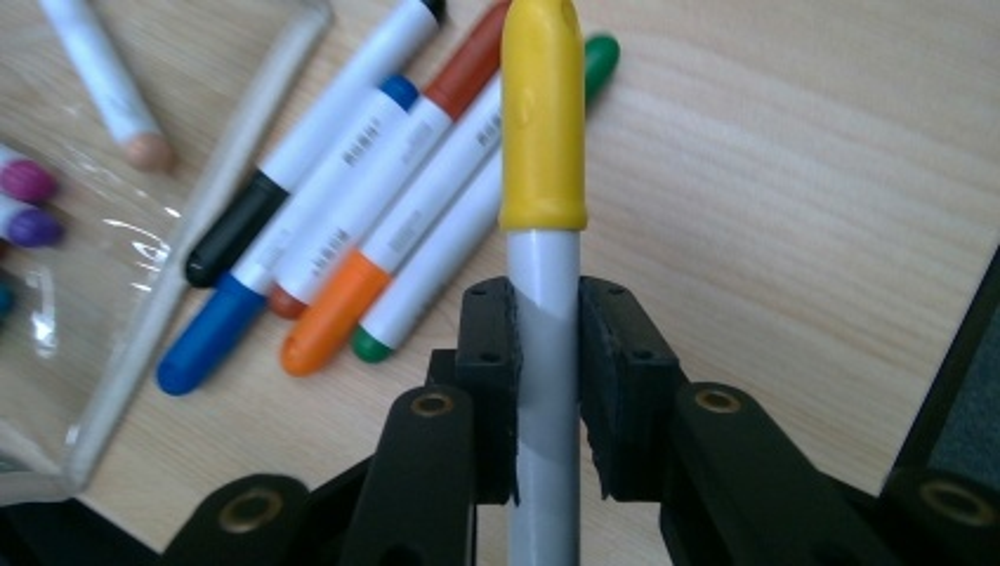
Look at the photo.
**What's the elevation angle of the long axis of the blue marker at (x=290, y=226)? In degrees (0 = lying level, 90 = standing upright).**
1 deg

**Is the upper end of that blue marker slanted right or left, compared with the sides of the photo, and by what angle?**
right by 37 deg

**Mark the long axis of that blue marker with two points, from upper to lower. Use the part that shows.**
(x=405, y=77) and (x=165, y=392)

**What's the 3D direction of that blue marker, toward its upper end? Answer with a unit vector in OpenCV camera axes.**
(0.61, -0.80, 0.00)

